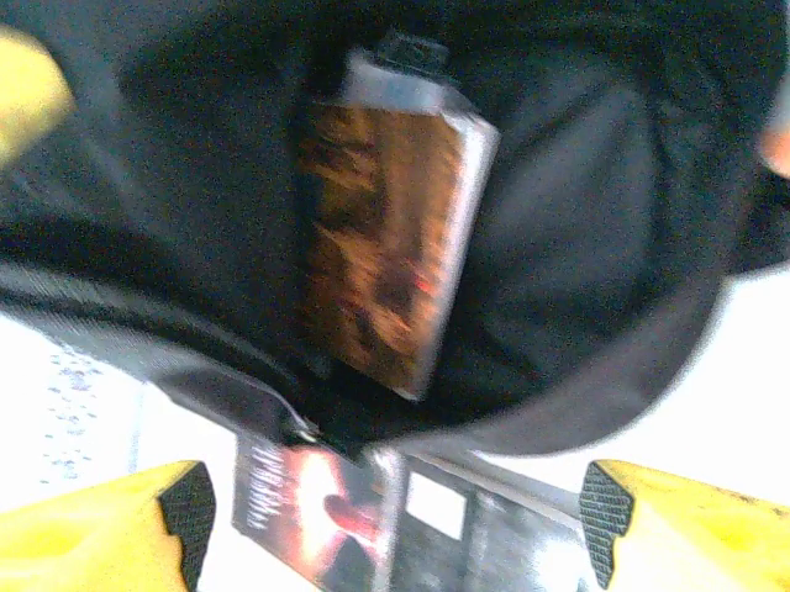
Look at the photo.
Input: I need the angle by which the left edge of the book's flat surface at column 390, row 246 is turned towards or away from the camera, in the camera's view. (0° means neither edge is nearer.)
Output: away by 39°
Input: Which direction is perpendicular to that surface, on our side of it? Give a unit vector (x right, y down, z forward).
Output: (-0.61, 0.15, -0.77)
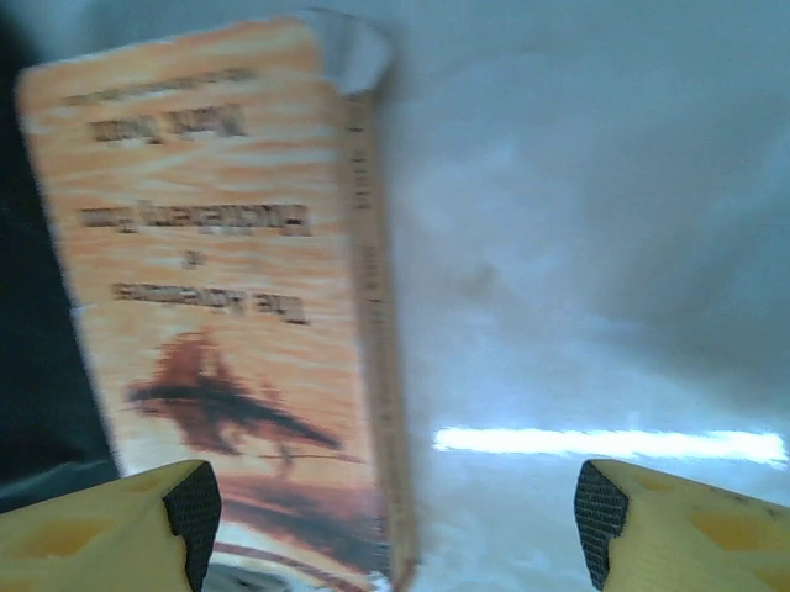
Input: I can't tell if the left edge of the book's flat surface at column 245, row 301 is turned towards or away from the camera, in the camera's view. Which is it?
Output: away
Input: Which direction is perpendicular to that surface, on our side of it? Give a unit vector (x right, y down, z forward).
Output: (-0.39, 0.35, -0.85)
